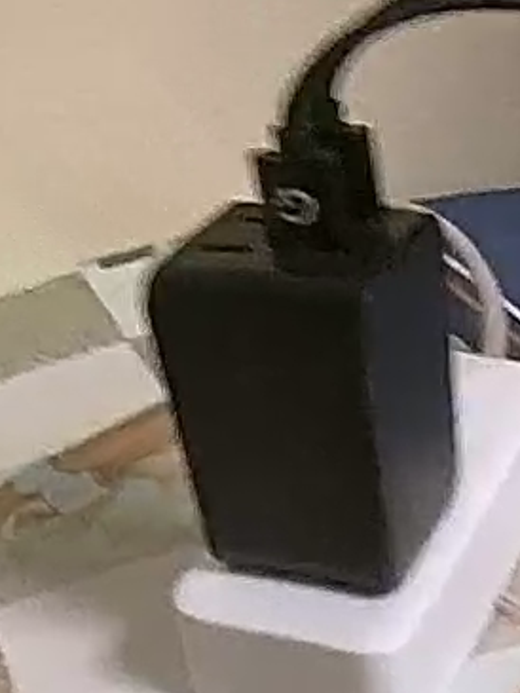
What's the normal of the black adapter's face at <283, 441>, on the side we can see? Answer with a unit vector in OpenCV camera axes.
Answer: x=-0.35, y=0.48, z=-0.80
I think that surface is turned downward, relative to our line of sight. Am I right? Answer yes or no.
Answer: yes
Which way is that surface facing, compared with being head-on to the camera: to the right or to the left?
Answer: to the left
